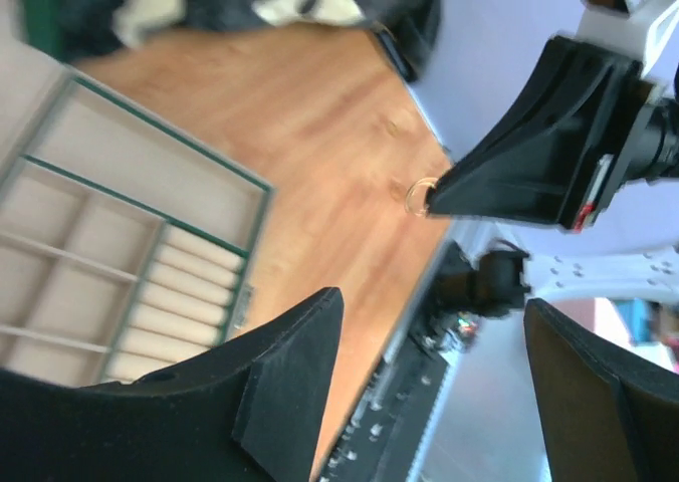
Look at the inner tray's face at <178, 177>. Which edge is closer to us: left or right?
Left.

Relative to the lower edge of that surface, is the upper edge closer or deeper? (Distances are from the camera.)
Deeper.

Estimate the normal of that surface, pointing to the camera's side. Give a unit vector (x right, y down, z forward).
(0.68, -0.20, -0.71)

